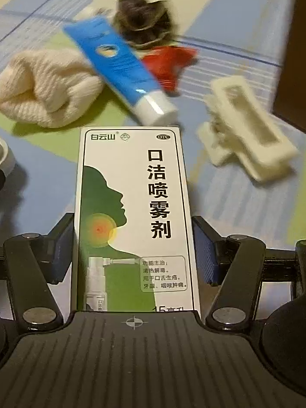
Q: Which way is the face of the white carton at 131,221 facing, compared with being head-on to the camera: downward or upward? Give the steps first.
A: Normal (right, down, forward): [0.06, -0.43, -0.90]
Result: up
